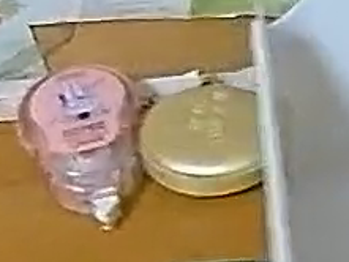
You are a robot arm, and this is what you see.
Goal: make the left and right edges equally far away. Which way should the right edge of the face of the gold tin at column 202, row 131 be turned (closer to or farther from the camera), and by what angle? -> Turn it farther from the camera by 4°.
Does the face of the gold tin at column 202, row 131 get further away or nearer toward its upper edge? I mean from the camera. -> Further away.
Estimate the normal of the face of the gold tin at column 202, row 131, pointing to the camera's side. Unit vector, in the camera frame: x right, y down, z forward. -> [-0.07, -0.75, -0.66]
